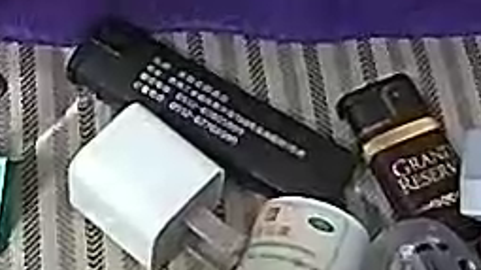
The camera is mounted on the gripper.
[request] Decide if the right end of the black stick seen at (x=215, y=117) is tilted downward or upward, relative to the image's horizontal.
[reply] downward
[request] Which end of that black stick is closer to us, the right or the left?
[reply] the right end
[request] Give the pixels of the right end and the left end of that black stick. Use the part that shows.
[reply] (x=351, y=195) and (x=80, y=38)
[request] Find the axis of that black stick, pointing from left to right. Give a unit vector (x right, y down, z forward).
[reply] [0.85, 0.50, -0.16]
